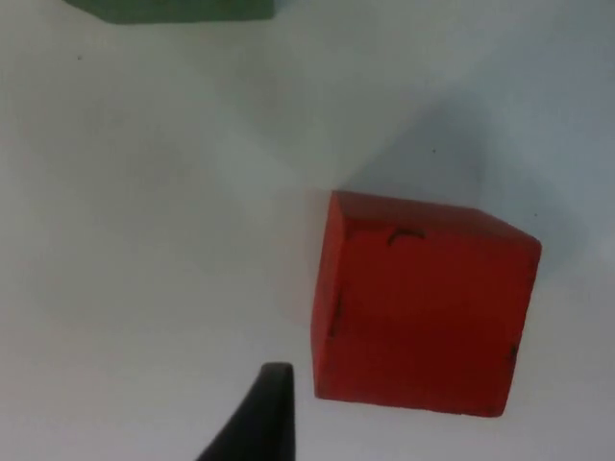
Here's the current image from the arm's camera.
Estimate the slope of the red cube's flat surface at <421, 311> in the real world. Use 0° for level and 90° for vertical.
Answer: 2 deg
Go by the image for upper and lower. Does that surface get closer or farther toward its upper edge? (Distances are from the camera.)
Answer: closer
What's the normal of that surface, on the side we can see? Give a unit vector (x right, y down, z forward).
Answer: [-0.01, 0.18, -0.98]
